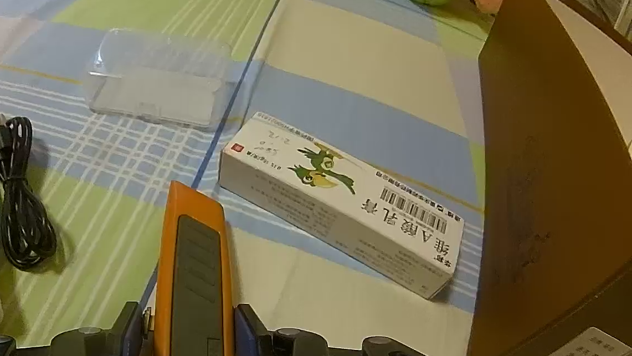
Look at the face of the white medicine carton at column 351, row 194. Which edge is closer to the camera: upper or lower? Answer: lower
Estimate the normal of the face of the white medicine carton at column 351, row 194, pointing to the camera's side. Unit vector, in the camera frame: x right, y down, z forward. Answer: (0.26, -0.65, -0.71)
